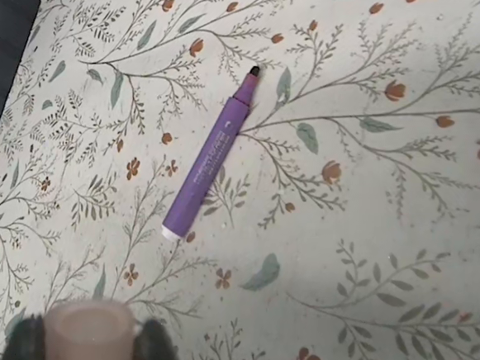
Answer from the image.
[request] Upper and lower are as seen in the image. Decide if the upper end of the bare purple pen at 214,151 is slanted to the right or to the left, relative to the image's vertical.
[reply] To the right.
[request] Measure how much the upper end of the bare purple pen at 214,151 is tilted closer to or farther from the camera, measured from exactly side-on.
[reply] 1° farther from the camera.
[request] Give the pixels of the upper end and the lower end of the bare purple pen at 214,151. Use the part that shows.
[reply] 259,67 and 169,237
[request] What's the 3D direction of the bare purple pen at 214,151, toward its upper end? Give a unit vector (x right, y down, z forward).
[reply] [0.50, -0.87, -0.01]
